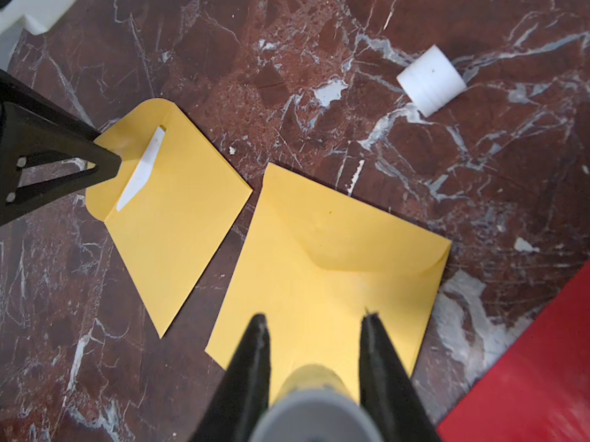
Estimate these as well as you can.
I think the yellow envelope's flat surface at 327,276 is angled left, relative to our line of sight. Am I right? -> yes
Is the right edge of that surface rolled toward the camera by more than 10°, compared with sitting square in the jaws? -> yes
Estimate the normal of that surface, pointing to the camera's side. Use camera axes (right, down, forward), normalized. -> (-0.56, -0.07, -0.83)
